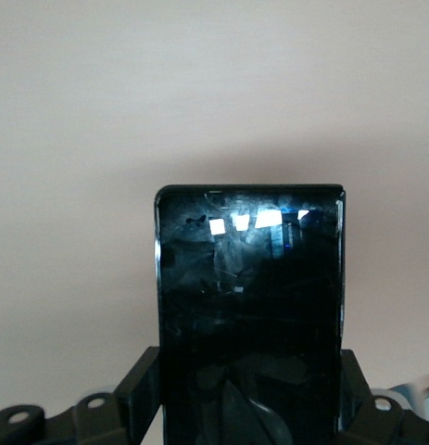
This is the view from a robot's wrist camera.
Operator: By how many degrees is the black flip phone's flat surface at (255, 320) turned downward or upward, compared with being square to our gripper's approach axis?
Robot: 0°
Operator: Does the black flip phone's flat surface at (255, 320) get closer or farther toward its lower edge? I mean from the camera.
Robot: farther
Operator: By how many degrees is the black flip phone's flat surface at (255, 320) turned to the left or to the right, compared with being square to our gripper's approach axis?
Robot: 2° to the left
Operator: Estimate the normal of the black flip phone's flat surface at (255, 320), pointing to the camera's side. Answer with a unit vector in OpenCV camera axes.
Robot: [-0.20, 0.08, -0.98]
